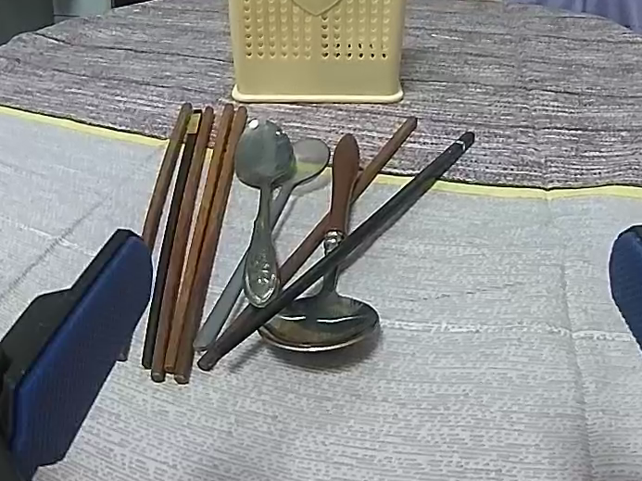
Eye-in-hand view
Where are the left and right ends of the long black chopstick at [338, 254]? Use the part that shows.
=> [197, 365] and [475, 136]
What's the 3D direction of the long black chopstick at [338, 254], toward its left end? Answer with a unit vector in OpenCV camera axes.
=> x=-0.60, y=0.47, z=-0.65
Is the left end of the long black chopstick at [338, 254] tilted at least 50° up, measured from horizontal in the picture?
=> Nope.
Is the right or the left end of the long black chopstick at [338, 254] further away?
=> Right.
